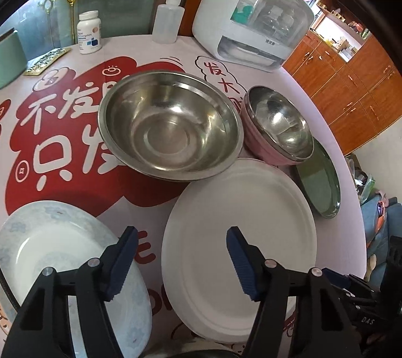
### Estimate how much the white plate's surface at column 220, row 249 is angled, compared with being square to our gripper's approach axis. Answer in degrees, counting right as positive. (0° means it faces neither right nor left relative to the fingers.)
15

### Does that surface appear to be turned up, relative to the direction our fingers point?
yep

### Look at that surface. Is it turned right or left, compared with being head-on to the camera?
right

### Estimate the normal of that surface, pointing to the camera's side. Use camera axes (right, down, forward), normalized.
(0.33, -0.36, -0.87)

